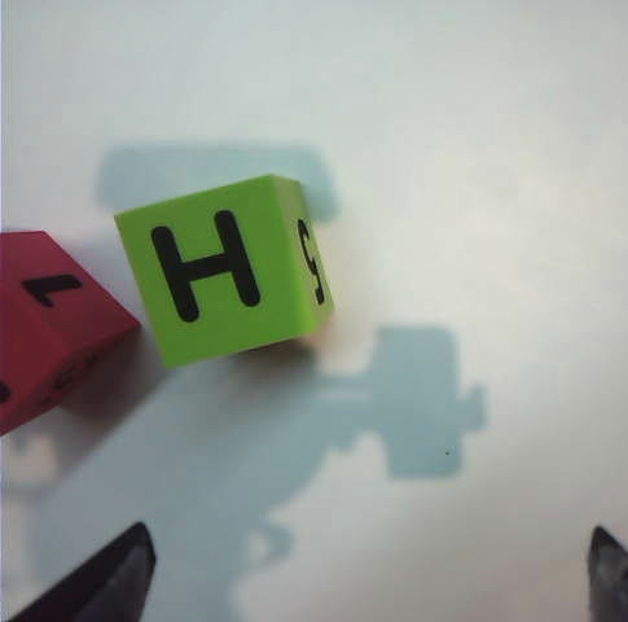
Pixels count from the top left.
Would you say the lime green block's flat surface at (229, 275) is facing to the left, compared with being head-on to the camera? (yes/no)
yes
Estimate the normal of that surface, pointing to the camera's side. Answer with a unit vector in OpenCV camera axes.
(-0.16, 0.16, -0.98)
